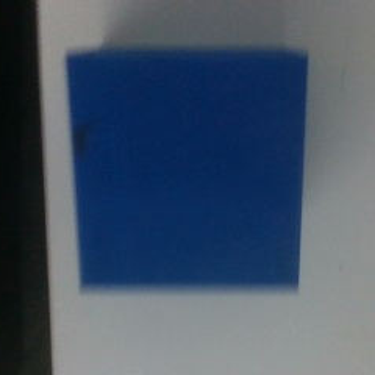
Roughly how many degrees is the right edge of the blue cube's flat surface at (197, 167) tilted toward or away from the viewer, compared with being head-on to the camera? 2 degrees toward the viewer
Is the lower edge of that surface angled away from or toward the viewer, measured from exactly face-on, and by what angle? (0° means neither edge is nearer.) 6 degrees away from the viewer
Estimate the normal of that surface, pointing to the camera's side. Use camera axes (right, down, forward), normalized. (-0.05, 0.13, -0.99)
